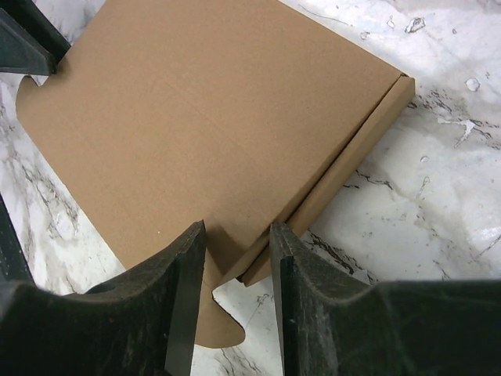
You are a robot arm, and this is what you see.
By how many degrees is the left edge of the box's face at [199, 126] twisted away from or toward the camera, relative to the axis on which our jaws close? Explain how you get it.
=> Normal (right, down, forward): (-0.35, -0.15, -0.92)
Line between the fingertips: (1.00, -0.01, 0.01)
Result: 21° away from the camera
